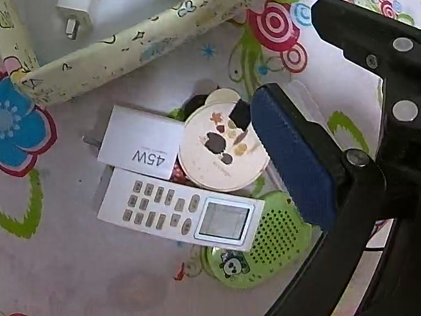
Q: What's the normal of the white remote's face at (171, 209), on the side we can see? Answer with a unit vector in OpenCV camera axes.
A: x=0.21, y=-0.04, z=-0.98
